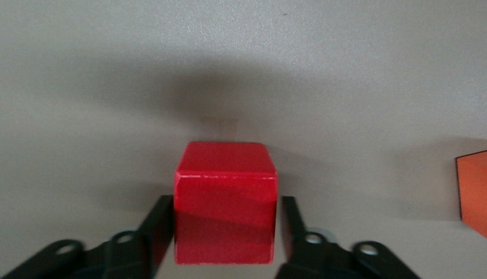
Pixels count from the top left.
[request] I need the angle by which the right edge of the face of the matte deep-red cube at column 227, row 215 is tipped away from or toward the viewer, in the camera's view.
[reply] 0°
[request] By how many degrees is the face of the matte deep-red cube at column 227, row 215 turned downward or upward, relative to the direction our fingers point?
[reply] 3° downward
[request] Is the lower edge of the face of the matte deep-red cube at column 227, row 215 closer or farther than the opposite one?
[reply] farther
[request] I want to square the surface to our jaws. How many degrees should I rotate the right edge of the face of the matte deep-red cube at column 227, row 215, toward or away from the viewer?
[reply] turn it 3° toward the viewer
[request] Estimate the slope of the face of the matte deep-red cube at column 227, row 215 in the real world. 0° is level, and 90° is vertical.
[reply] 2°
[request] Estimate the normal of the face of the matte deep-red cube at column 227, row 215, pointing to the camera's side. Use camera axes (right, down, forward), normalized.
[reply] x=0.05, y=0.27, z=-0.96
